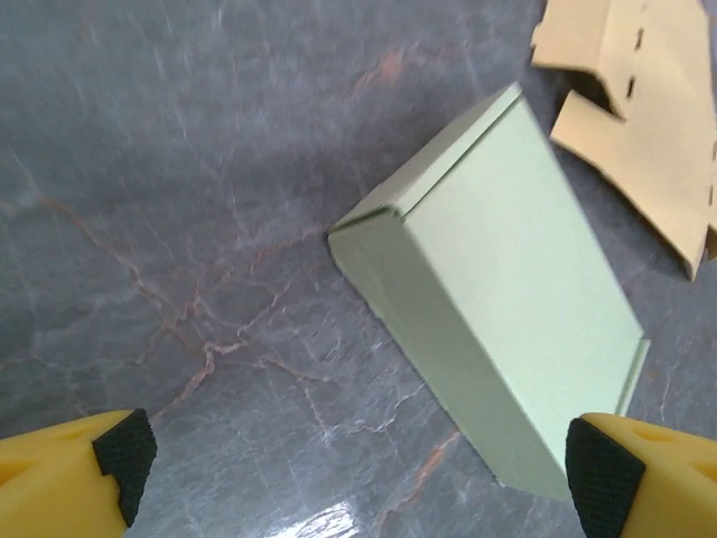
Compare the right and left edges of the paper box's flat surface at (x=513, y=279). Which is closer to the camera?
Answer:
Left
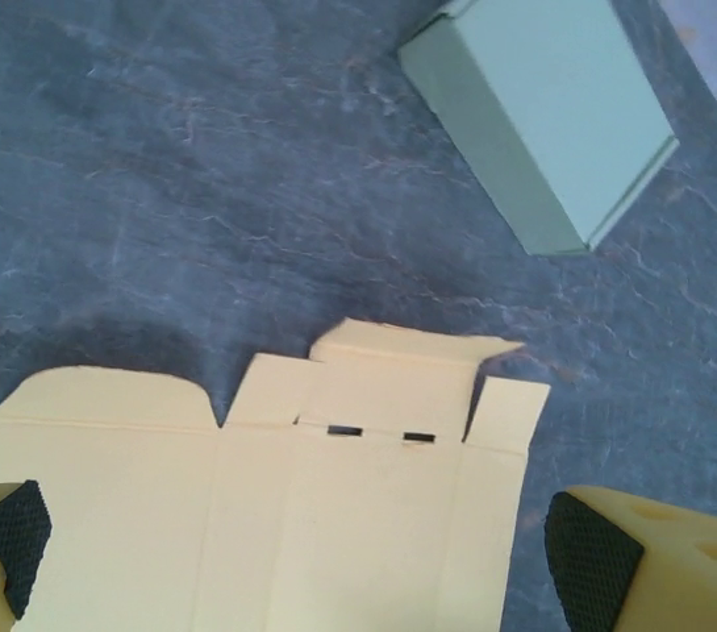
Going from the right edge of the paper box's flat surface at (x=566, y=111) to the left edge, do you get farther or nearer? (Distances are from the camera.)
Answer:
Nearer
